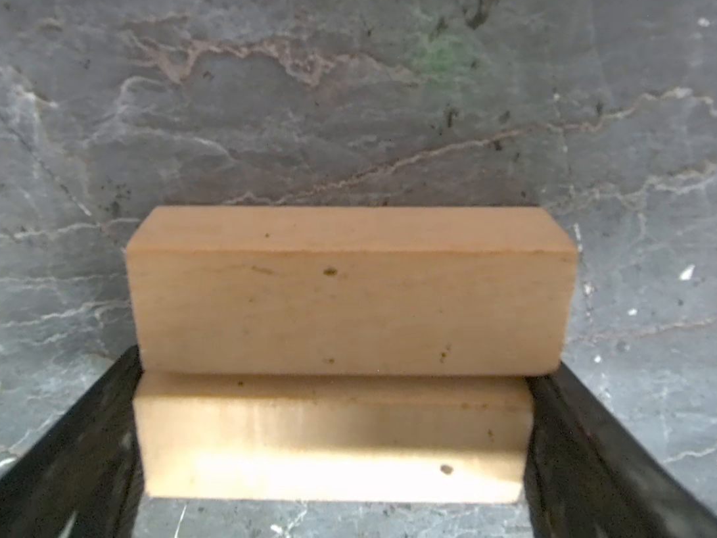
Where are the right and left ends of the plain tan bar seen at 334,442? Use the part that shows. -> 542,442 and 125,441
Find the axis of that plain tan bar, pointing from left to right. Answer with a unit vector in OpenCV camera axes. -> (1.00, -0.02, -0.01)
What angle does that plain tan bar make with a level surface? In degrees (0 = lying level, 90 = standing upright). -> 2°
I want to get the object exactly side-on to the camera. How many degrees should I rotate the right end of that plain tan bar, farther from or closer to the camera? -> Turn it 4° farther from the camera
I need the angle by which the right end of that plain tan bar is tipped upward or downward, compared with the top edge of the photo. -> 0°
